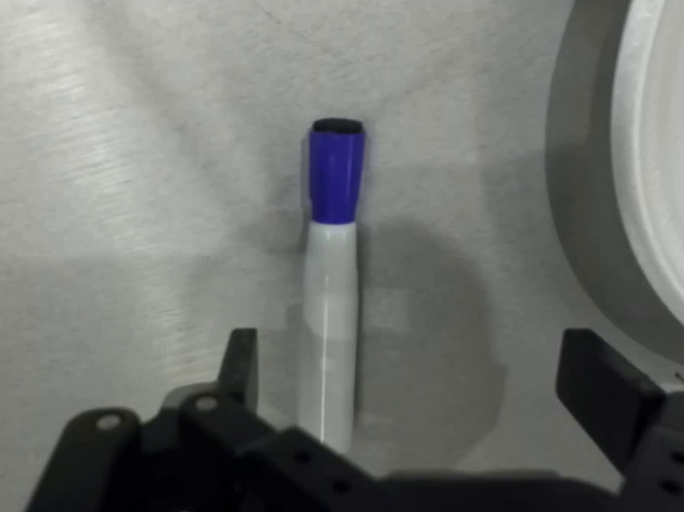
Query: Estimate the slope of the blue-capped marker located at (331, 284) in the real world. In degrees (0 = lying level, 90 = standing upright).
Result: 2 degrees
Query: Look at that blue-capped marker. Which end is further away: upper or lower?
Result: the lower end
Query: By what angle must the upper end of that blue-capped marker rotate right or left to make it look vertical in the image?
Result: turn it 2 degrees left
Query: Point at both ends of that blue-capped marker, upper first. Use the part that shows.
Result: (336, 118) and (327, 451)
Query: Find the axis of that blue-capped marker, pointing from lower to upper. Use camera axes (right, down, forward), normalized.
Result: (0.03, -0.92, -0.40)
